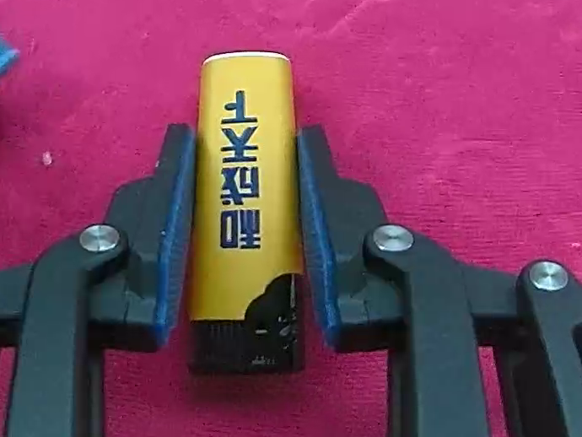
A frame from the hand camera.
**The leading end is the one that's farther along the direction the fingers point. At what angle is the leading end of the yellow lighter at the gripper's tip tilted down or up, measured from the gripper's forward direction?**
Up by 39 deg

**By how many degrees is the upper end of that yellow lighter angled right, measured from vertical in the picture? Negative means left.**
2

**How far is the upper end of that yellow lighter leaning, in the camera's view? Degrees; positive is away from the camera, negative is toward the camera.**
15

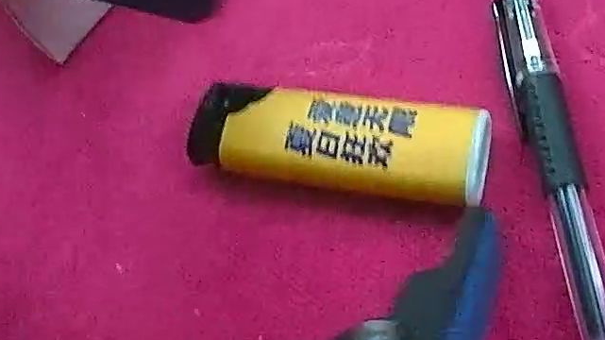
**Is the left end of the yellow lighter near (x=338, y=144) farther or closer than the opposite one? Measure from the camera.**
Farther

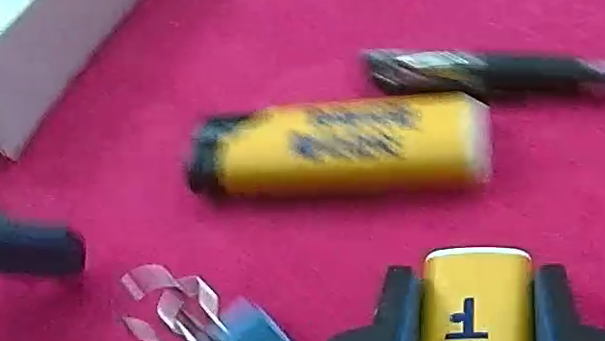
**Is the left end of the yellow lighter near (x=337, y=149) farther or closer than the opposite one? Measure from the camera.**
Farther

